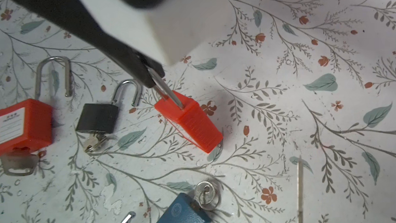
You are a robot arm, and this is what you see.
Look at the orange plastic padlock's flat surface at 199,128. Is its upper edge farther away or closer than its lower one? Closer.
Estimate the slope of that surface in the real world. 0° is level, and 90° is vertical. 72°.
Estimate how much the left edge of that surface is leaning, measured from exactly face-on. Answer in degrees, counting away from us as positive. -33
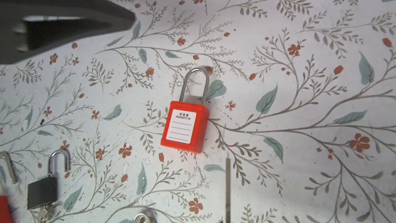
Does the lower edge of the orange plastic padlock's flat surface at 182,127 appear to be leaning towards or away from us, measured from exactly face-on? Towards.
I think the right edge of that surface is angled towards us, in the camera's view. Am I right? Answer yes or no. Yes.
